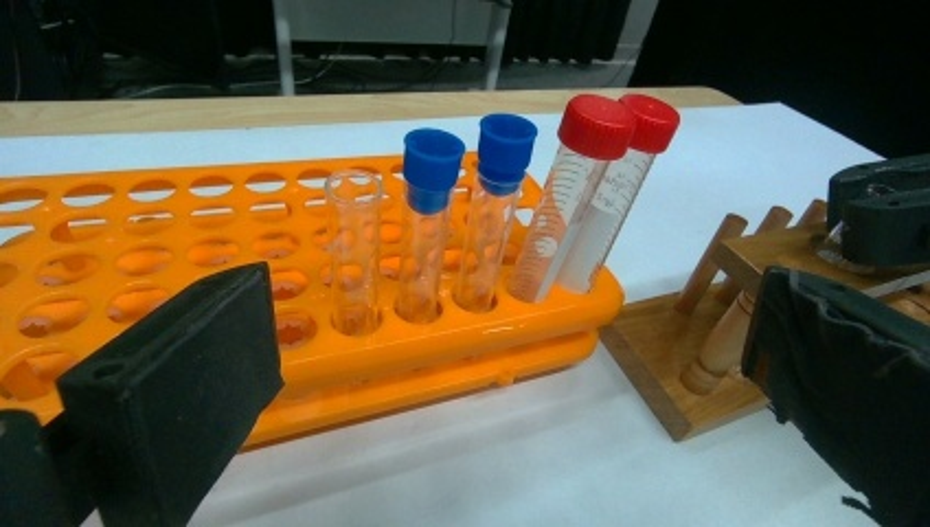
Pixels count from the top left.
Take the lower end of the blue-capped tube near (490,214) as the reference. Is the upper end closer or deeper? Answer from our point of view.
closer
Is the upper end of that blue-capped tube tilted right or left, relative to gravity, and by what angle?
1° left
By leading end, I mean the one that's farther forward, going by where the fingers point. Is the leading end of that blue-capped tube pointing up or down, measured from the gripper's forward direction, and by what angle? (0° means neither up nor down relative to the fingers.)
62° down
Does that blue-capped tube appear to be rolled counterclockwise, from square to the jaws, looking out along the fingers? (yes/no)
no
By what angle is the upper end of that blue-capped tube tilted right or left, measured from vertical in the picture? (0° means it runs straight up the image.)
13° right
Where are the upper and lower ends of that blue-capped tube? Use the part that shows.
(513,115) and (469,310)
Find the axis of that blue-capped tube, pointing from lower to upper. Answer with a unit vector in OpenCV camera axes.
x=0.13, y=-0.69, z=-0.71
